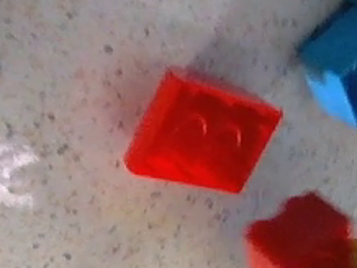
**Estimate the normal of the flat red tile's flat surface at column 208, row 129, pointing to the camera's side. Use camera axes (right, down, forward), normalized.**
(0.59, 0.41, -0.69)

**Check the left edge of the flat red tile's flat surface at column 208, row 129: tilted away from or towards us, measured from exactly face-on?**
Towards us

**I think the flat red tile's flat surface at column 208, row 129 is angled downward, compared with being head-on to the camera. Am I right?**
Yes

